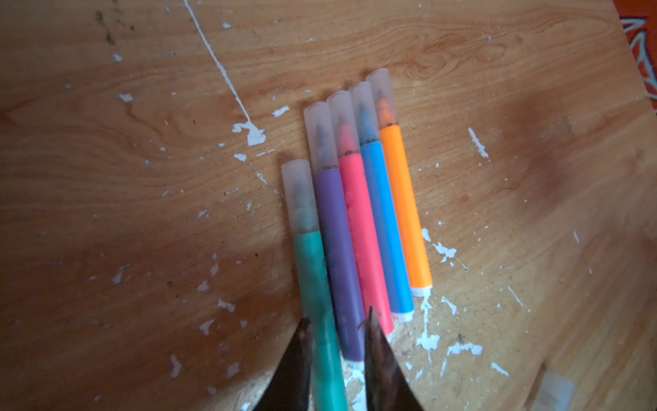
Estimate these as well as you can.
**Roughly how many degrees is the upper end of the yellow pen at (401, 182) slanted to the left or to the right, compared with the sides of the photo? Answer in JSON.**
{"direction": "left", "degrees": 12}

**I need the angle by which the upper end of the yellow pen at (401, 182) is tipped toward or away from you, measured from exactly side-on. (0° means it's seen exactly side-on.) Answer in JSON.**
{"direction": "away", "degrees": 6}

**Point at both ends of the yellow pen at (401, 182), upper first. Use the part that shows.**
(377, 69) and (424, 296)

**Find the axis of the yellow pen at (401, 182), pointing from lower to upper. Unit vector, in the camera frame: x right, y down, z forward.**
x=-0.19, y=-0.98, z=0.06

